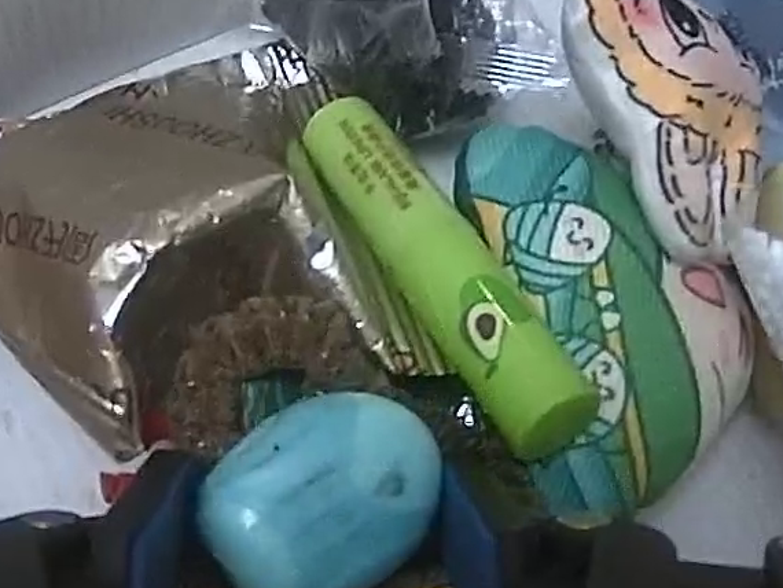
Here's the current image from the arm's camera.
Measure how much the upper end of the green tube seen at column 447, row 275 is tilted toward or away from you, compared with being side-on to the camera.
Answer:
32 deg away
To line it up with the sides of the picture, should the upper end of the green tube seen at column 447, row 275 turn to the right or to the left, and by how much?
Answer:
turn it 37 deg right
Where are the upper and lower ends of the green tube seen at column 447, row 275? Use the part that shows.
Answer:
column 319, row 109 and column 572, row 442
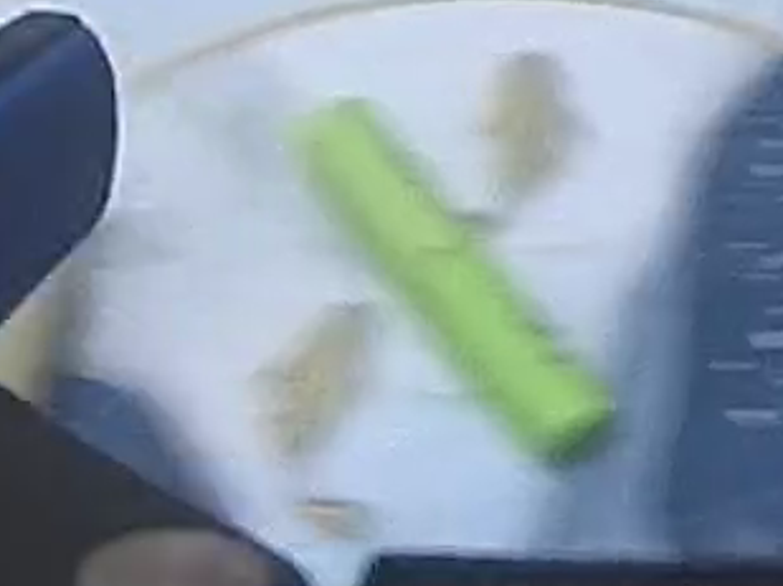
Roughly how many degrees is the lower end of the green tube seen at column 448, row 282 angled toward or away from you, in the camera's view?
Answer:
23 deg toward
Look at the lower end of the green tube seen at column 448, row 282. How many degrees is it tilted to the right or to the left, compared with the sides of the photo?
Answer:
38 deg right
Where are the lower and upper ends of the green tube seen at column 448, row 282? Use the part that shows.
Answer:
column 586, row 450 and column 315, row 110
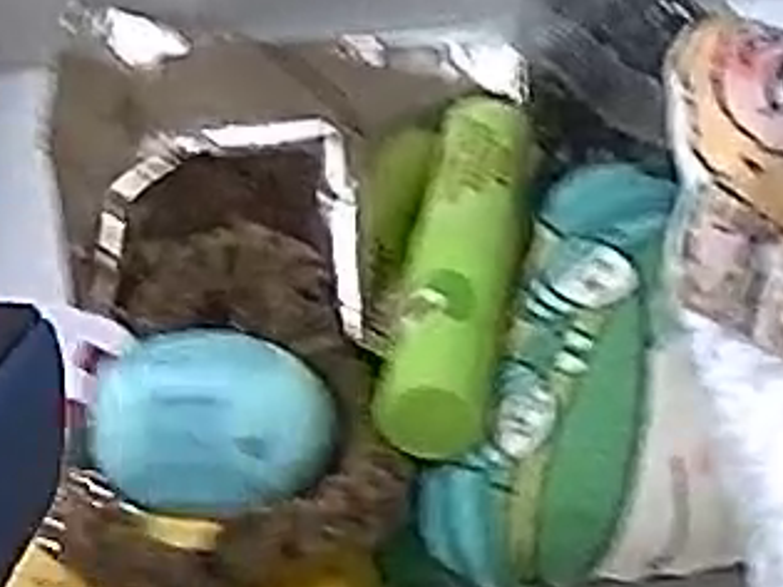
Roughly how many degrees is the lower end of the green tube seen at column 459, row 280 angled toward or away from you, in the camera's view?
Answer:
48 deg toward
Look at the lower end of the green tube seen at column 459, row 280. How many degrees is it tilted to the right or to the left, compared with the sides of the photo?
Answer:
13 deg left
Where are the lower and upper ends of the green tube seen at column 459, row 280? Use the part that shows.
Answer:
column 417, row 460 and column 500, row 100
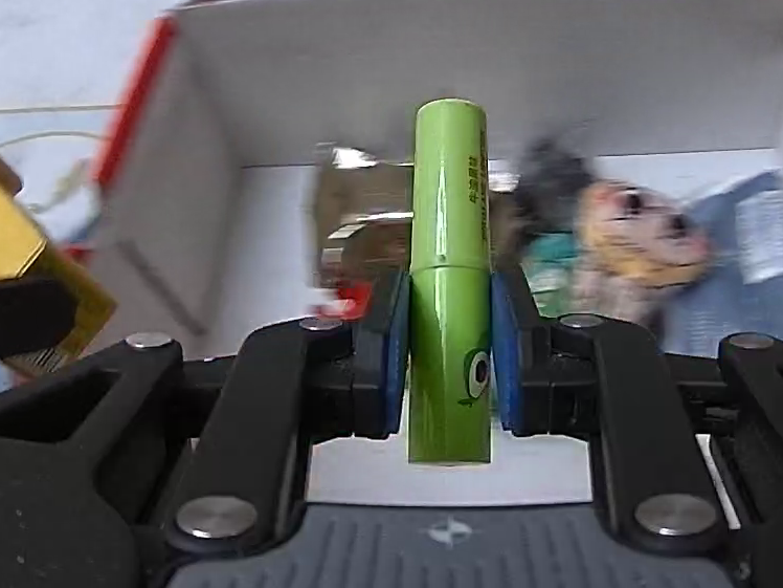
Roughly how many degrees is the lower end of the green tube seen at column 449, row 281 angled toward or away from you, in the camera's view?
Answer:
22 deg toward
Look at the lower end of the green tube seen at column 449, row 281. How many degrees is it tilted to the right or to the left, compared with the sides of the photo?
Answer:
0 deg
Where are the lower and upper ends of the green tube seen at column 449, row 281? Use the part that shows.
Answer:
column 449, row 462 and column 449, row 99
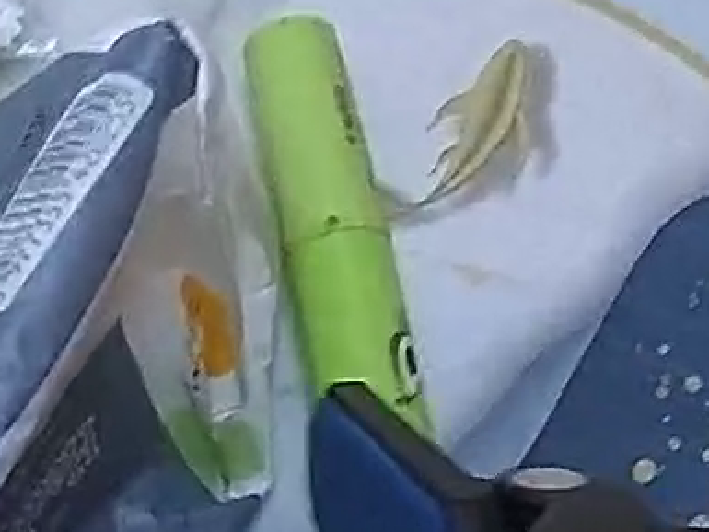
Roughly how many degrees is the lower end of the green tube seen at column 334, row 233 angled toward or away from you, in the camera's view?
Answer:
26 deg toward
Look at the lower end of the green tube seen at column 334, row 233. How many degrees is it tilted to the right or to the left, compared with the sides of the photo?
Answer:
14 deg right
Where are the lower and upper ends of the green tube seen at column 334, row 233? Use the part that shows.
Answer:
column 386, row 450 and column 276, row 17
